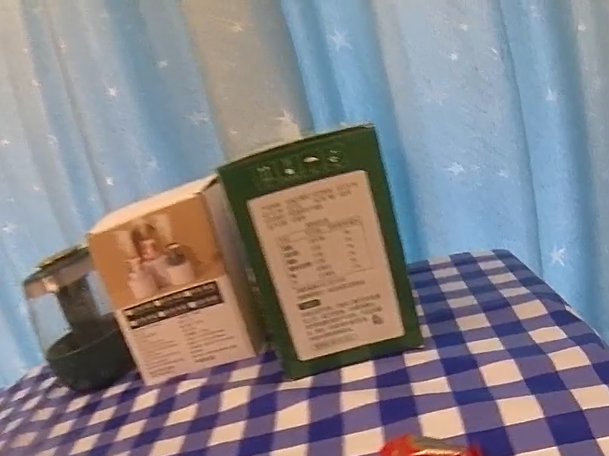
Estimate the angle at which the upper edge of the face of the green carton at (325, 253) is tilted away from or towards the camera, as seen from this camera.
Towards the camera by 14°
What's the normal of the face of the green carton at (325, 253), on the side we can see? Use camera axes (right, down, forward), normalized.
[0.00, 0.19, -0.98]
